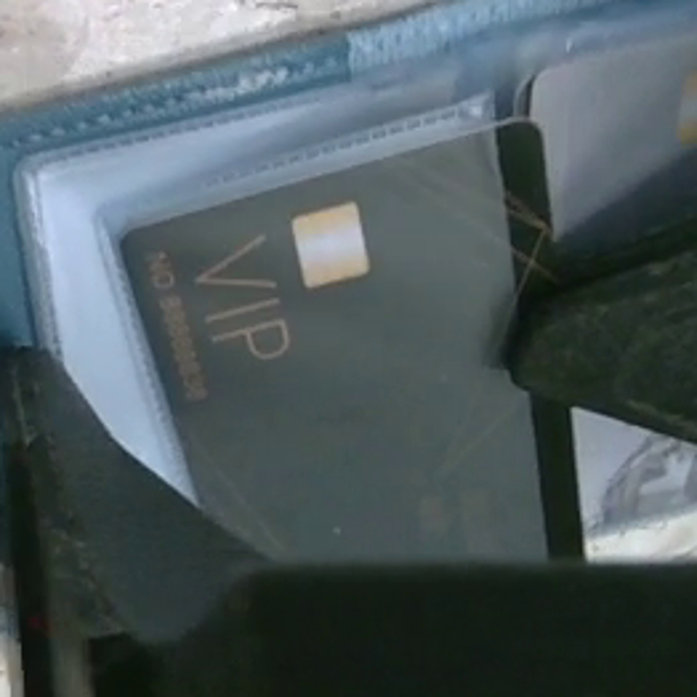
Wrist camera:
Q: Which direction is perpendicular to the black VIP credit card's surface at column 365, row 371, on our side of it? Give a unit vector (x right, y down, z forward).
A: [0.42, 0.44, -0.79]
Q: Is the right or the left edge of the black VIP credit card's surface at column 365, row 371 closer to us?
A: the left edge
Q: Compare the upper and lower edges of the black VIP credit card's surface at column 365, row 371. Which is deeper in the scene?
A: the lower edge
